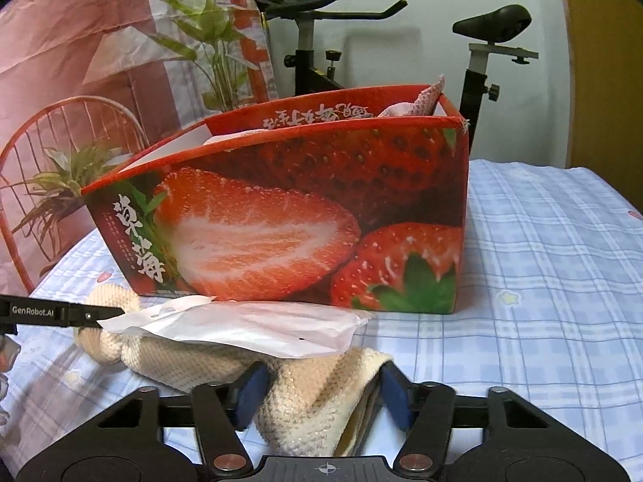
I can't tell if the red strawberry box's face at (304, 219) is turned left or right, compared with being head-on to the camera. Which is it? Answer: left
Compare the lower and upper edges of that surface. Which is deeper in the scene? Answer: lower
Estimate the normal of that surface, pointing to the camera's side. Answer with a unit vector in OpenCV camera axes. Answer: (-0.26, 0.54, -0.80)
